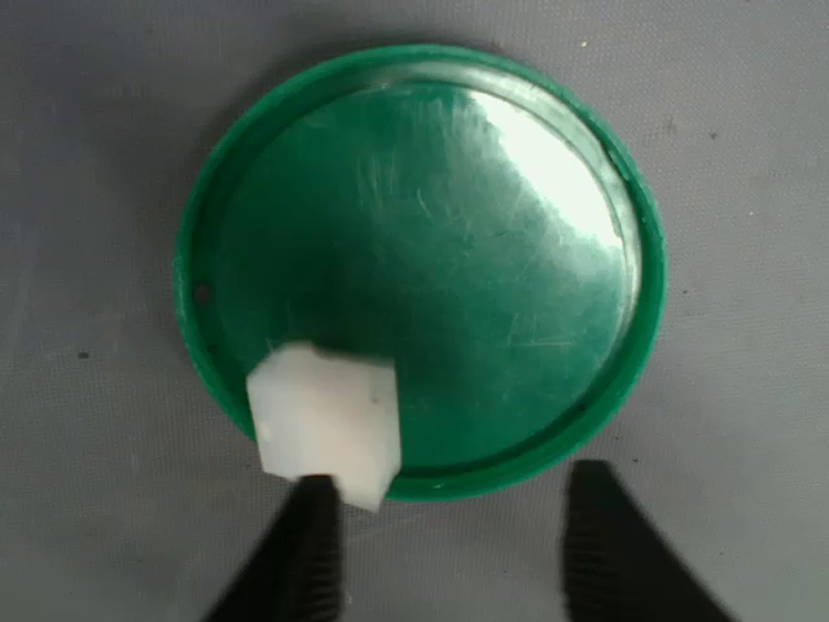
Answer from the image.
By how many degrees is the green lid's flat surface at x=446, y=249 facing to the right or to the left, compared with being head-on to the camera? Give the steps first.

Normal (right, down, forward): [0.02, 0.41, -0.91]
Result: To the right by 3°

